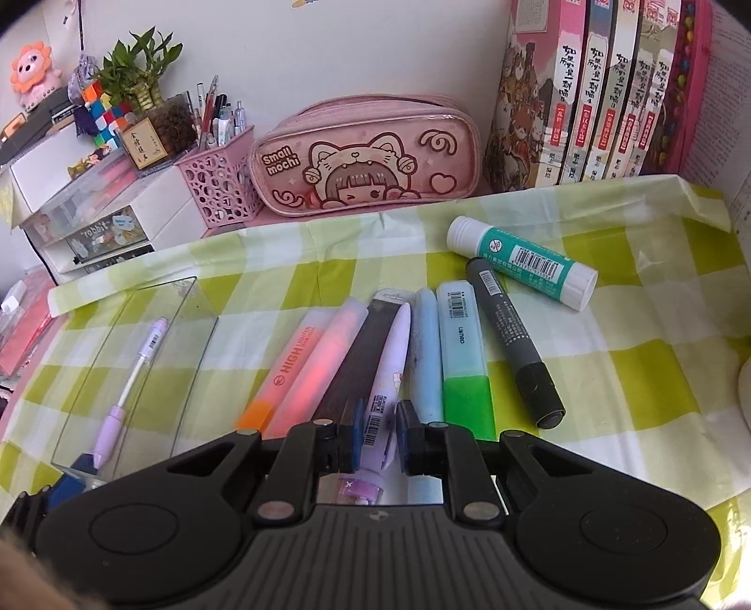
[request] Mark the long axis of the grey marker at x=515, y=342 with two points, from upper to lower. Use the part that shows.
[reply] x=470, y=260 and x=555, y=427
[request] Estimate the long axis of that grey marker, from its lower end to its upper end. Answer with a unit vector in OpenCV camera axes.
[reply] (-0.15, -0.68, 0.72)
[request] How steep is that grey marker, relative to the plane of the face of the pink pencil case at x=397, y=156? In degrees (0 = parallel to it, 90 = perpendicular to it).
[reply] 80°
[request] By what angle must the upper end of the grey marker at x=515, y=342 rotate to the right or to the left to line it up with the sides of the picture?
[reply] turn it 27° to the right
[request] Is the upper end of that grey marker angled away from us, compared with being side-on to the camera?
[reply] yep
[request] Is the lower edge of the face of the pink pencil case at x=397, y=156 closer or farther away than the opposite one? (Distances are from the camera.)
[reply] farther away
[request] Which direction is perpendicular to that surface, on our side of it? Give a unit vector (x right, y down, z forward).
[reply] (-0.02, 0.65, -0.76)
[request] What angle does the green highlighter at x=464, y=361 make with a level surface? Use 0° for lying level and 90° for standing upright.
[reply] 0°
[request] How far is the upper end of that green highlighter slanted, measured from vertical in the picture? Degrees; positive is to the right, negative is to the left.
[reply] -8
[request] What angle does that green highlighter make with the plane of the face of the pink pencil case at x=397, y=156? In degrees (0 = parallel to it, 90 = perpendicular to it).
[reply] 86°
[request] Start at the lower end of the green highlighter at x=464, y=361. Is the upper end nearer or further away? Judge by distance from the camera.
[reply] further away
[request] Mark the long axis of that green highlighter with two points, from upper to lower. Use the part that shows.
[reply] x=452, y=281 and x=473, y=442
